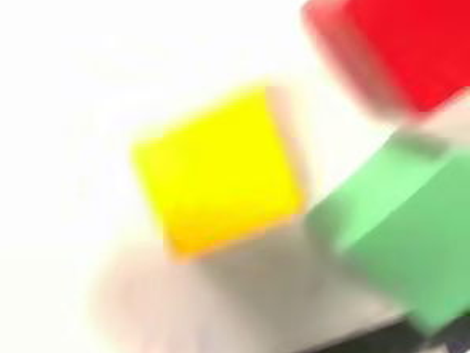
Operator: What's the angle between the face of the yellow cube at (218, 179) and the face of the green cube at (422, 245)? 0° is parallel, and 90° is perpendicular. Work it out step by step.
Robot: Normal (right, down, forward): x=0.24, y=-0.02, z=-0.97
Other normal: x=0.20, y=0.17, z=-0.97
Result: 11°
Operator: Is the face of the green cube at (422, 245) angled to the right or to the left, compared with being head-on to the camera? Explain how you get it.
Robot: Normal (right, down, forward): x=0.20, y=0.17, z=-0.97
Result: To the right
